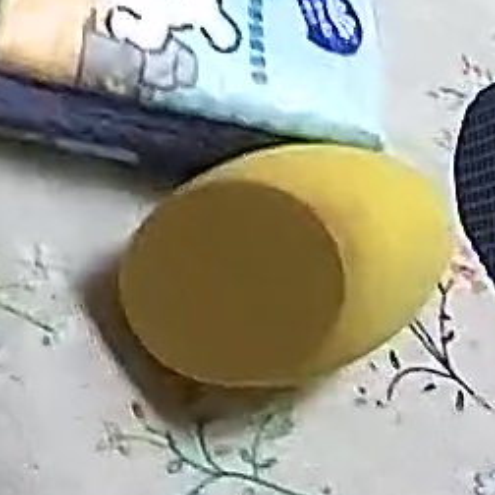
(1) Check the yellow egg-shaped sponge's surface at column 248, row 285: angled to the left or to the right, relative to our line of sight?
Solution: left
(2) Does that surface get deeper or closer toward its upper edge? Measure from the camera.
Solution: closer
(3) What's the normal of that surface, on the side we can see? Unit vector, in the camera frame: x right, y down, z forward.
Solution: x=-0.39, y=0.23, z=-0.89
